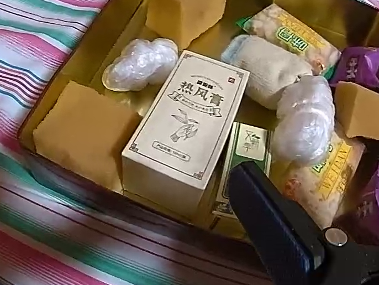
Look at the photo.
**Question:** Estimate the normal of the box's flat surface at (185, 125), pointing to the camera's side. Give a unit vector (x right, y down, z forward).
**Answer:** (0.15, -0.51, -0.85)

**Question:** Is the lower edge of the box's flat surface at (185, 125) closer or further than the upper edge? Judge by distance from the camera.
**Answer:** Closer.

